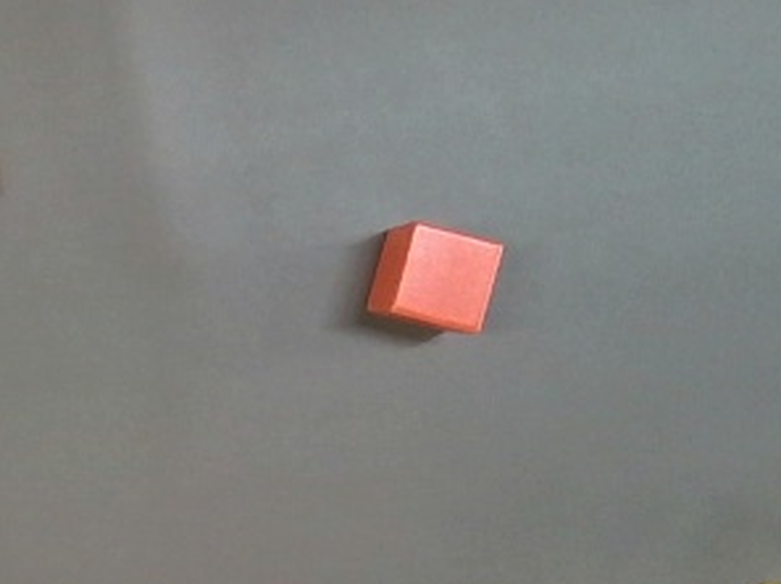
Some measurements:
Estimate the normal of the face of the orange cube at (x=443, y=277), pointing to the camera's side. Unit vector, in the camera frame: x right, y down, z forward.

(0.36, -0.02, -0.93)

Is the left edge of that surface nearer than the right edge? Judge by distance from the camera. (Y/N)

Y

